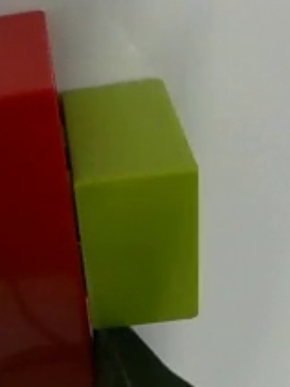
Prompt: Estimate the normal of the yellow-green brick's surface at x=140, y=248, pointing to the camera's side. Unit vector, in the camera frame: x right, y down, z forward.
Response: (0.14, 0.57, -0.81)

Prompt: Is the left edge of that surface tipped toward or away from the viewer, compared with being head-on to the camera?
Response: Toward the viewer

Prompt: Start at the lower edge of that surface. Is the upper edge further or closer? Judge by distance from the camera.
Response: Closer

